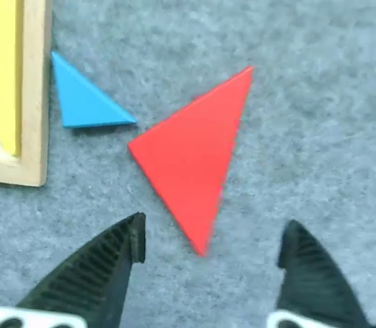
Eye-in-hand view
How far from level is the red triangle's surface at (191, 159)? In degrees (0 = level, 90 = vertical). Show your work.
Normal (right, down, forward): [0.05, 0.20, -0.98]
Up: [0.03, 0.19, -0.98]
Result: 1°
